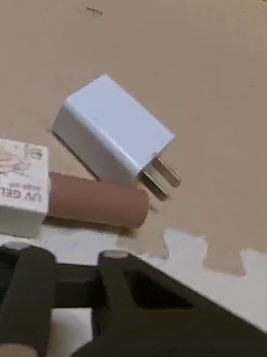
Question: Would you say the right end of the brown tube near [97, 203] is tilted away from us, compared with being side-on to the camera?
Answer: Yes

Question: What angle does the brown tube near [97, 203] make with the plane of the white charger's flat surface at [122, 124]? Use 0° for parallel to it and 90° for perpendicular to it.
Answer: 4°

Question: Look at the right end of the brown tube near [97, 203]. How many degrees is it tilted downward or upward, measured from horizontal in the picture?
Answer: Downward by 11°

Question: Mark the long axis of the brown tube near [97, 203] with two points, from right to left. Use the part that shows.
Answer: [148, 212] and [45, 193]

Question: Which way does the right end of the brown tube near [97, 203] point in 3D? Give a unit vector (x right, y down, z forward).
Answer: [0.88, 0.18, 0.44]

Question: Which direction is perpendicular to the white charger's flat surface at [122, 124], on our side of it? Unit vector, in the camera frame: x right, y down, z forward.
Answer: [0.39, -0.53, -0.75]

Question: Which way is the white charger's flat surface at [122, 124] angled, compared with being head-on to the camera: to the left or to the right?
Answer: To the right

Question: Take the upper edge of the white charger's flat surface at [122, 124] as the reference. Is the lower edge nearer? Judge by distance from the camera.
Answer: Yes

